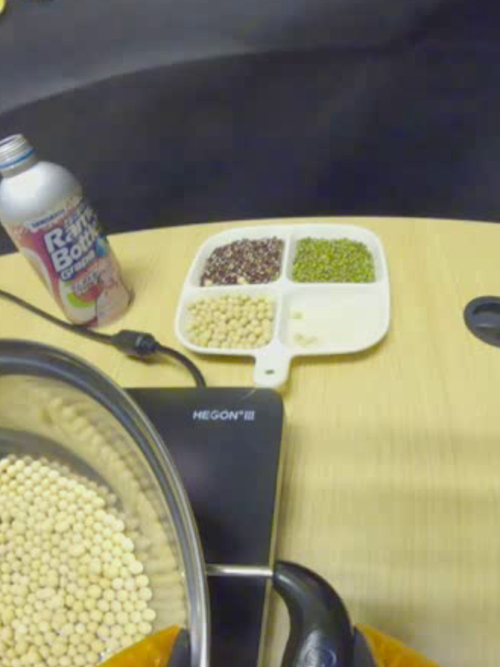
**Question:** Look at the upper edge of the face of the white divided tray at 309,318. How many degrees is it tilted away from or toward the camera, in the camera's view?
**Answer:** 44° away from the camera.

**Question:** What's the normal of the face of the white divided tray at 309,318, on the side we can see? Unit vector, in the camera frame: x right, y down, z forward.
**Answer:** (-0.19, -0.67, -0.72)

